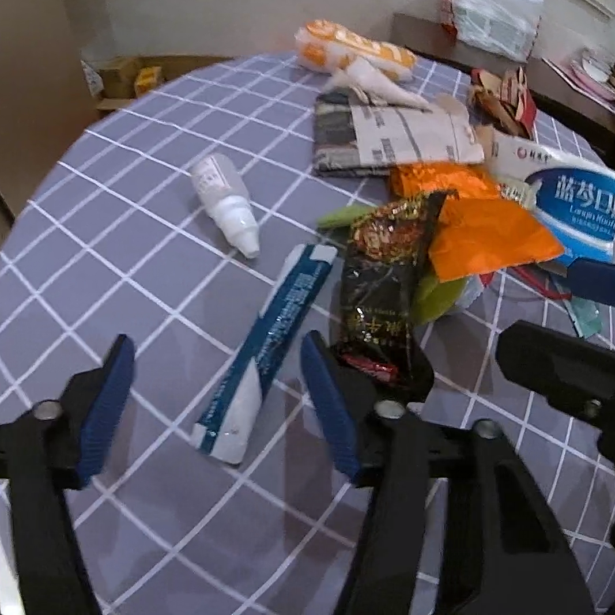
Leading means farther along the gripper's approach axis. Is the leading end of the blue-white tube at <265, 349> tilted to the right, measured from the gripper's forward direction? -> yep
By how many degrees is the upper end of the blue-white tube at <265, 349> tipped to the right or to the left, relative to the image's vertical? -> right by 27°
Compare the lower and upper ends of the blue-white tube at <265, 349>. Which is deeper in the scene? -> upper
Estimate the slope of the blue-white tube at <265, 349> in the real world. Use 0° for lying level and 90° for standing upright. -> 0°
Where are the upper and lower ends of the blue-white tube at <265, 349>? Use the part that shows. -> <317, 239> and <207, 455>
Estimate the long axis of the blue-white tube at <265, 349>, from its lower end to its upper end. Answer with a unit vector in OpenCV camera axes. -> (0.34, -0.79, 0.50)
